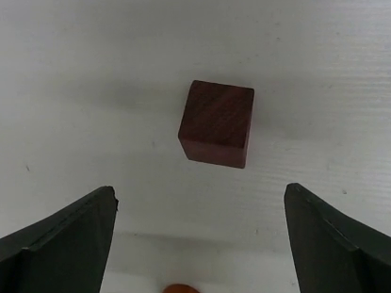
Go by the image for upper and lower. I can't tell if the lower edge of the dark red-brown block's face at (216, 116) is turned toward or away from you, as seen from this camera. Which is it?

toward

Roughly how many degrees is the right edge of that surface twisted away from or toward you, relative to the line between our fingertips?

7° toward

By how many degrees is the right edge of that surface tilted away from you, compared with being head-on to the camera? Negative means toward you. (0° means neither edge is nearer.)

-7

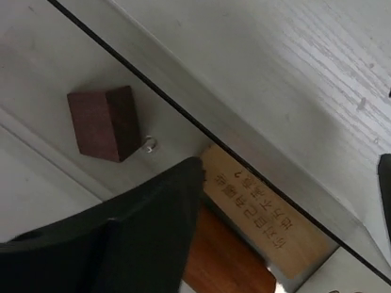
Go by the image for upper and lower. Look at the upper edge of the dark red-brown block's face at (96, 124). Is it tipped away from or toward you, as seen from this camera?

toward

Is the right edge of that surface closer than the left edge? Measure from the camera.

yes

